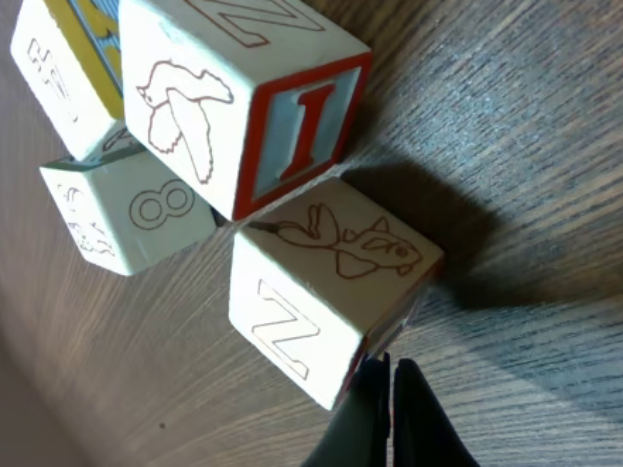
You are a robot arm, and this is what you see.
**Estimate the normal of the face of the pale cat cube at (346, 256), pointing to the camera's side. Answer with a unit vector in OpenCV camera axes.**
x=0.16, y=-0.69, z=-0.70

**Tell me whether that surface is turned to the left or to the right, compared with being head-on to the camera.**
right

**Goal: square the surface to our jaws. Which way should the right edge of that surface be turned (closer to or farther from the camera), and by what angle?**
turn it 16 degrees closer to the camera

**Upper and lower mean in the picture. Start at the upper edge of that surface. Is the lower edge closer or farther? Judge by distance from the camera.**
closer

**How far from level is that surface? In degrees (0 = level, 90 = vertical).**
90 degrees

